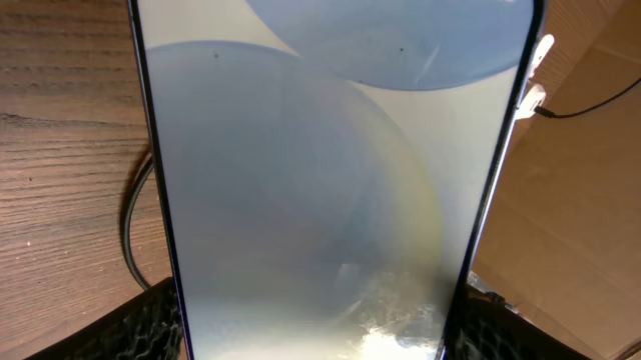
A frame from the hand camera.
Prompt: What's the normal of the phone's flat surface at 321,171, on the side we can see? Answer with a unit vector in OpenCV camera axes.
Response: (0.00, 0.36, -0.93)

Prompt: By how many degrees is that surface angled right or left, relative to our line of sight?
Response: 0 deg

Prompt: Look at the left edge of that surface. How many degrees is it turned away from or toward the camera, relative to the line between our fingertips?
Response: 0 deg

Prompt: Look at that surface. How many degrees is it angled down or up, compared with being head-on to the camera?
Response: 20 deg down

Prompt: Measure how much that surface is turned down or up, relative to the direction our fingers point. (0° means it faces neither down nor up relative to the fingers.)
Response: 5 deg up

